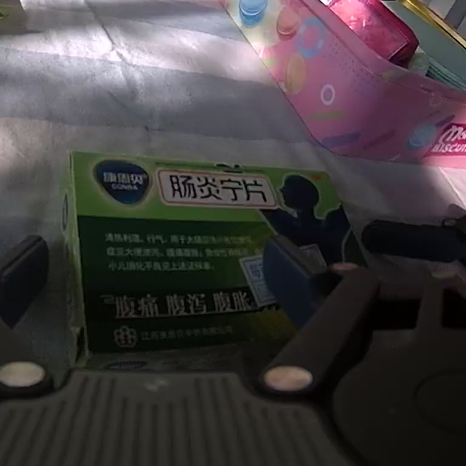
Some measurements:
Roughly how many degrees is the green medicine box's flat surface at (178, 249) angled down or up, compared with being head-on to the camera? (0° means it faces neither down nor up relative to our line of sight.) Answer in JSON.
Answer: {"direction": "up", "degrees": 31}
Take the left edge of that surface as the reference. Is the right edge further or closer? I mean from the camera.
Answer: Further.
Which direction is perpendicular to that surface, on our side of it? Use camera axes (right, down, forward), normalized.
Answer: [0.44, -0.51, -0.74]
